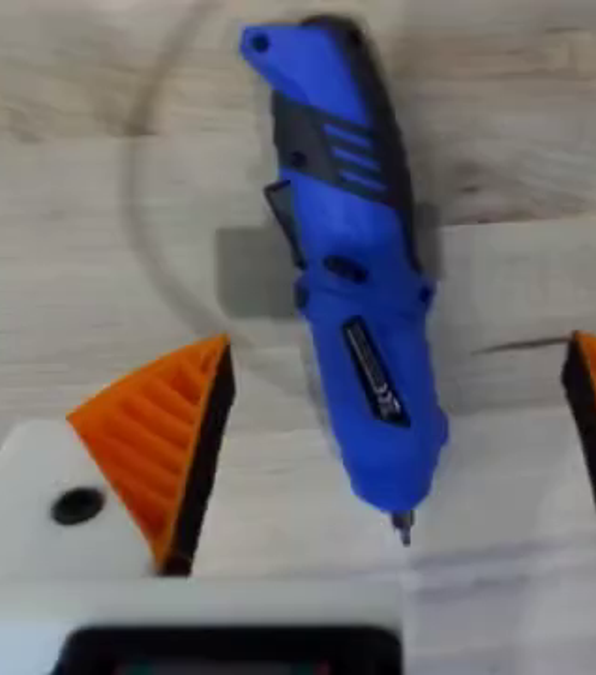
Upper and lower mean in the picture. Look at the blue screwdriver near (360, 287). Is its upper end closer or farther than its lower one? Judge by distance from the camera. Closer.
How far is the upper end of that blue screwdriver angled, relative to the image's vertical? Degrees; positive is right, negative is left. -10
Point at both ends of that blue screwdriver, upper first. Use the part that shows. (311, 16) and (407, 544)
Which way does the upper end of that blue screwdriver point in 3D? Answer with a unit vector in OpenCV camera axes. x=-0.20, y=-0.95, z=-0.26
